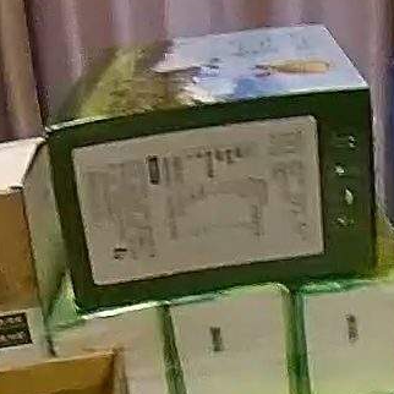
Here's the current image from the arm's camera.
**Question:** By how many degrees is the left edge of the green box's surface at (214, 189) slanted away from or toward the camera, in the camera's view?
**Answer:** 0 degrees

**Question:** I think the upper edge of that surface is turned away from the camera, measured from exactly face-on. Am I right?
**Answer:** No

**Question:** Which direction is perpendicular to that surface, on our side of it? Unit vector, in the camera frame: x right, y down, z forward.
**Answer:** x=-0.01, y=0.30, z=-0.95

